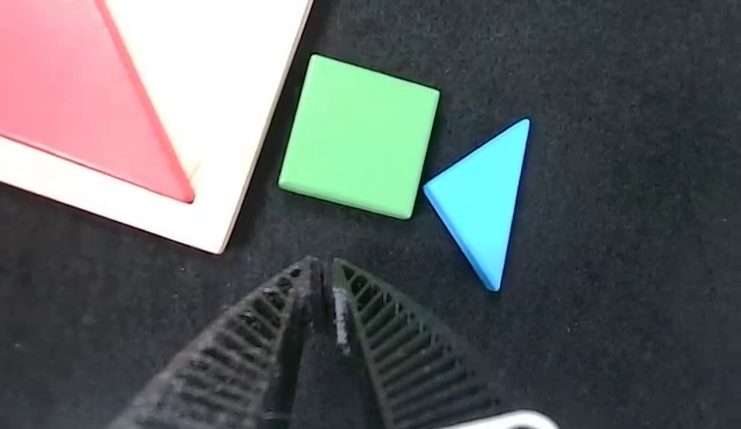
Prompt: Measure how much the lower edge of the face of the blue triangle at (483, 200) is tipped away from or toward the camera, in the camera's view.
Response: Toward by 3 deg.

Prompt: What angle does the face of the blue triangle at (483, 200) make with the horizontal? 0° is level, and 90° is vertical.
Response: 1 deg.

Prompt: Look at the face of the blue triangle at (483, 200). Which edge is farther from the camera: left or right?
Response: Right.

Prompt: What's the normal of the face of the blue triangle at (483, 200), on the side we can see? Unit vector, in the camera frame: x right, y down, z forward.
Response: (0.11, -0.03, -0.99)

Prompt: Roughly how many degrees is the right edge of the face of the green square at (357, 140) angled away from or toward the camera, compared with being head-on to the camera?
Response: Away by 6 deg.

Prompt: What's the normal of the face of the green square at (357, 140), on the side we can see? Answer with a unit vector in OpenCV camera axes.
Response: (0.13, -0.03, -0.99)

